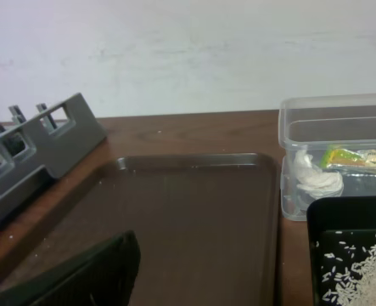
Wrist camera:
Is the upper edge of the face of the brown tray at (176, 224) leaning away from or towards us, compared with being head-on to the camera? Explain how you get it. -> Normal (right, down, forward): [-0.22, -0.84, -0.49]
Result: away from us
